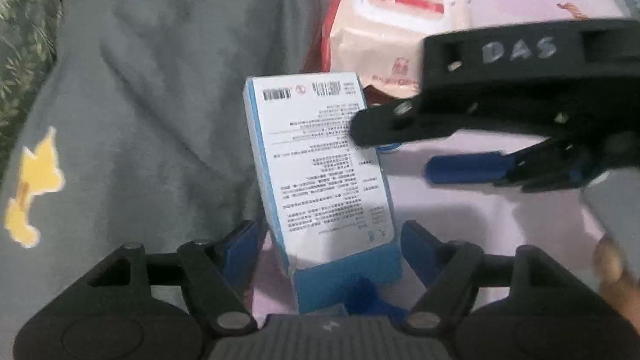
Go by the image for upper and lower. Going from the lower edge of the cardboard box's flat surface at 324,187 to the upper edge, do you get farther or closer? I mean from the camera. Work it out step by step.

Normal (right, down, forward): (0.30, -0.18, -0.94)
Result: farther

